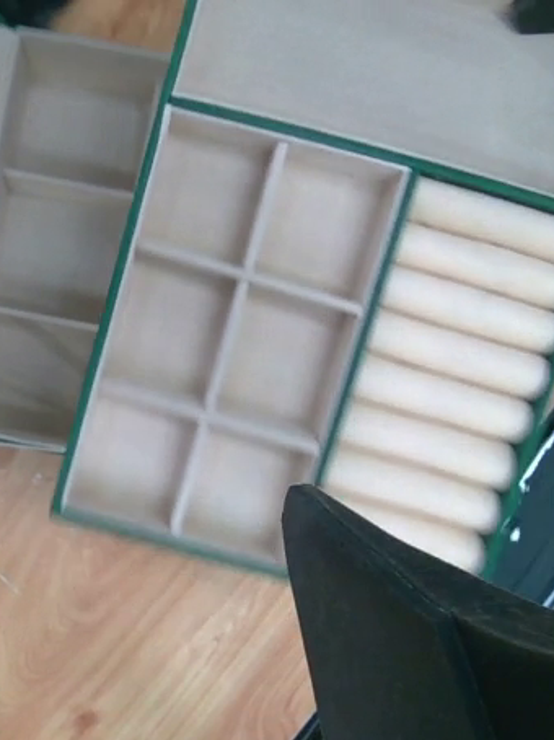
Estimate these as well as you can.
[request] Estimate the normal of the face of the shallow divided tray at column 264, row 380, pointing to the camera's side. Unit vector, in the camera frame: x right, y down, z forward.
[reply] [0.12, 0.02, -0.99]
